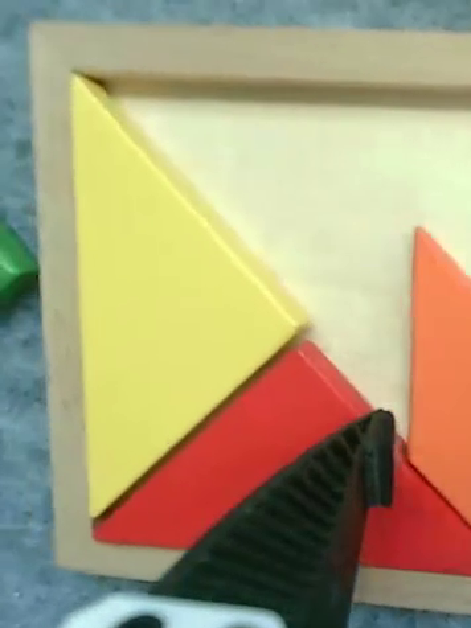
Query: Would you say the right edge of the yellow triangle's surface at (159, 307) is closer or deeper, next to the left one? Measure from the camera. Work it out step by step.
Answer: Normal (right, down, forward): x=-0.40, y=0.14, z=-0.90
Result: closer
